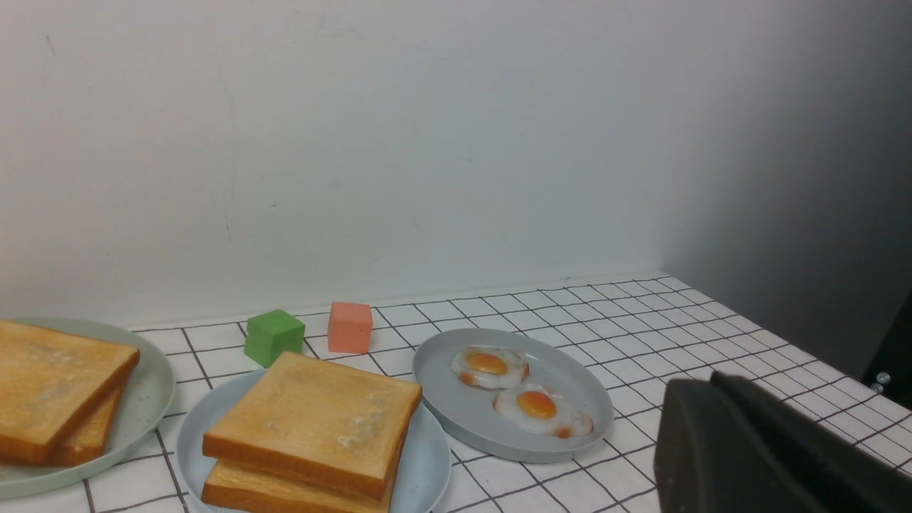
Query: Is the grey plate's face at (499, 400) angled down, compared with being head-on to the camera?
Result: No
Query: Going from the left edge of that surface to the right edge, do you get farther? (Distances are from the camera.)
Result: Yes
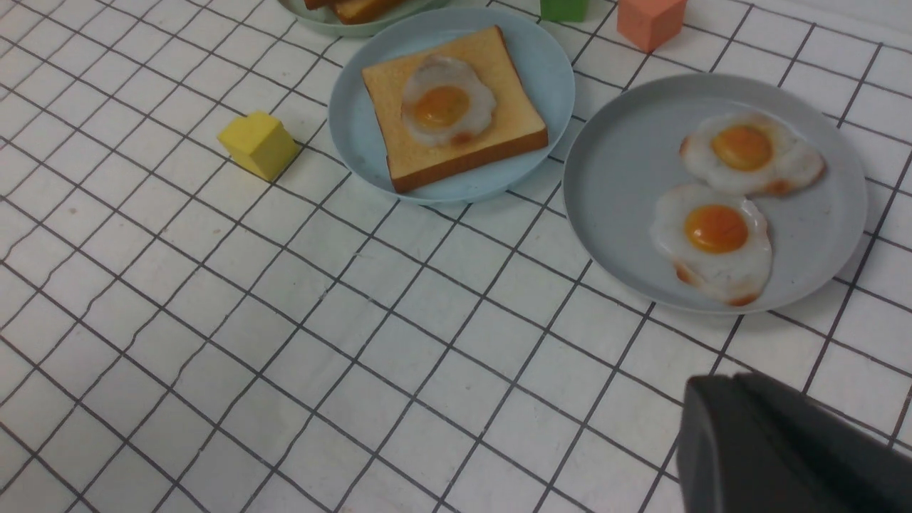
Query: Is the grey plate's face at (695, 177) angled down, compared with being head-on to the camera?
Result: No
